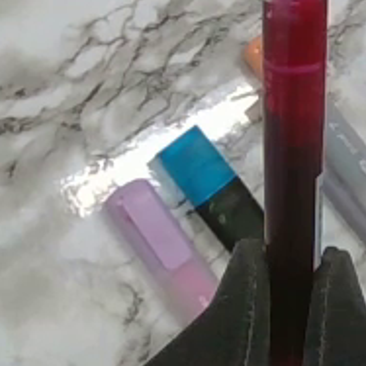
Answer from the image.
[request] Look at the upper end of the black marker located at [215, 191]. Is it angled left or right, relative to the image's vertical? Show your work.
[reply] Ends: upper [175, 138]; lower [254, 244]
Result: Left
